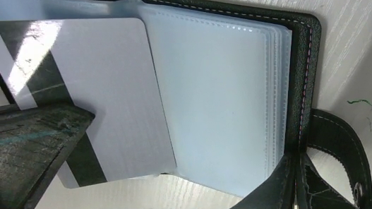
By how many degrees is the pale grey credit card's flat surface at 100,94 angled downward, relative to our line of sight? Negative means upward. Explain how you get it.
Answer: Normal (right, down, forward): [-0.07, 0.49, -0.87]
Result: 29
